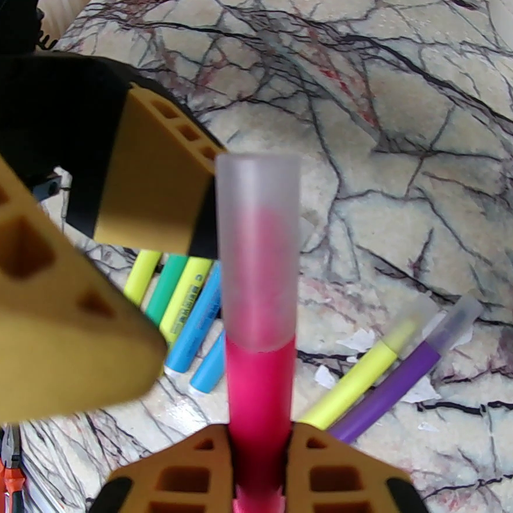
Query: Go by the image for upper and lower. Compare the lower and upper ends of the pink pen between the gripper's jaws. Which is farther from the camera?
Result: lower
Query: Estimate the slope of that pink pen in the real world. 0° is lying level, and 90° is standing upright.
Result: 29 deg
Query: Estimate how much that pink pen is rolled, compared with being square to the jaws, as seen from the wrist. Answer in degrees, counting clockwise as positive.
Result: 0
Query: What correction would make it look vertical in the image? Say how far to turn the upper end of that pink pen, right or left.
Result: turn it 1 deg right
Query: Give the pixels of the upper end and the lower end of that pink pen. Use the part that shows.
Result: (257, 154) and (261, 512)
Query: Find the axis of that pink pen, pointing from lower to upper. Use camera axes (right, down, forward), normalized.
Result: x=-0.01, y=-0.95, z=-0.32
